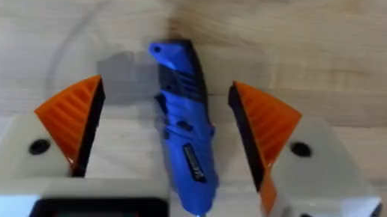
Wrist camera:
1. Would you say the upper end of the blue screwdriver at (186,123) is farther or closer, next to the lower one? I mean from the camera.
closer
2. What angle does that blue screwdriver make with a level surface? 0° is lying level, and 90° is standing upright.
4°
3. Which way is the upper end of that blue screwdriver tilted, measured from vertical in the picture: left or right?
left
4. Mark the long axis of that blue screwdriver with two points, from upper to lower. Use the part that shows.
(174,39) and (200,216)
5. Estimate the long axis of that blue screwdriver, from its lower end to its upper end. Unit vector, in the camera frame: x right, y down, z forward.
(-0.13, -0.95, -0.28)
